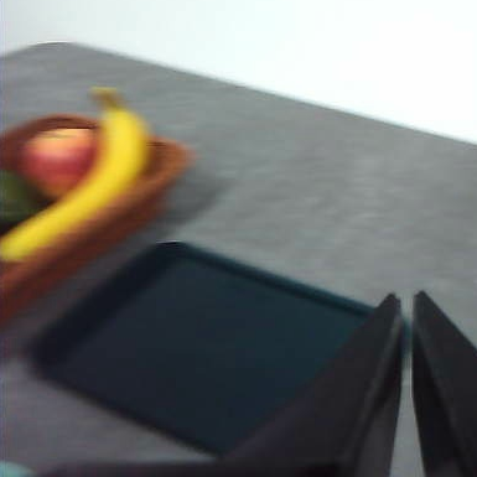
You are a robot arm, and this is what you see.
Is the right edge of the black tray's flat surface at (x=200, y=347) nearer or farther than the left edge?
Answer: nearer
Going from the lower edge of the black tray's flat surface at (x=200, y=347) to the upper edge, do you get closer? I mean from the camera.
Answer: no
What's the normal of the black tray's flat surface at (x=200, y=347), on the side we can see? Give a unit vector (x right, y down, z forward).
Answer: x=-0.07, y=-0.79, z=-0.61
